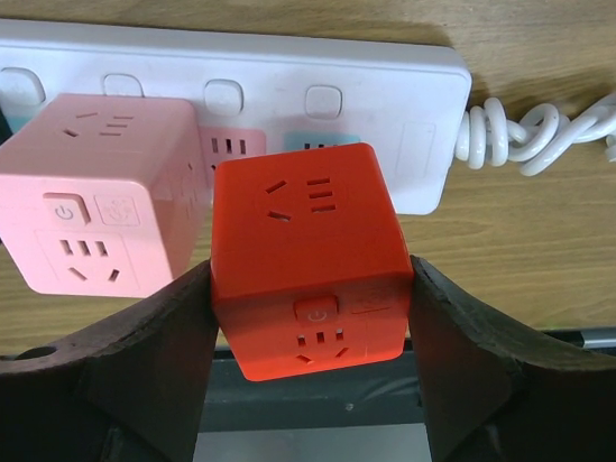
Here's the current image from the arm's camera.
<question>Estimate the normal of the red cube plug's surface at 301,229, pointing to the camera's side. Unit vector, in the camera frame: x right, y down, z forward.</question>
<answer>(-0.07, -0.62, -0.78)</answer>
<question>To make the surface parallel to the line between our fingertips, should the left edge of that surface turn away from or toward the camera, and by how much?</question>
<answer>Turn it toward the camera by 1 deg</answer>
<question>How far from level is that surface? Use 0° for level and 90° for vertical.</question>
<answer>80 deg</answer>
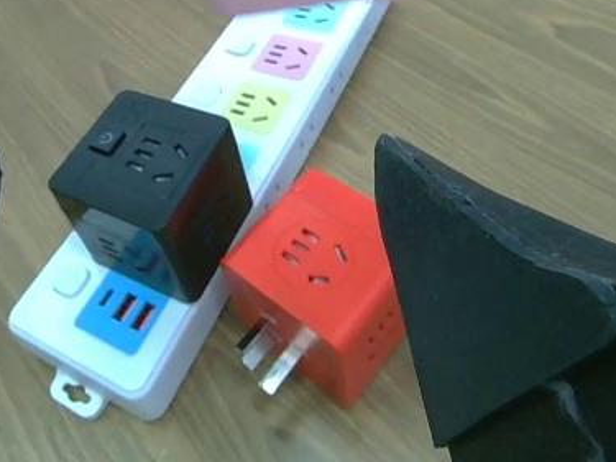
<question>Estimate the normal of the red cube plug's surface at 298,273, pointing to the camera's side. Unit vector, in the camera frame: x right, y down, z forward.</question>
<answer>(-0.09, -0.54, -0.84)</answer>
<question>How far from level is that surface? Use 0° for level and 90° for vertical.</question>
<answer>0 deg</answer>
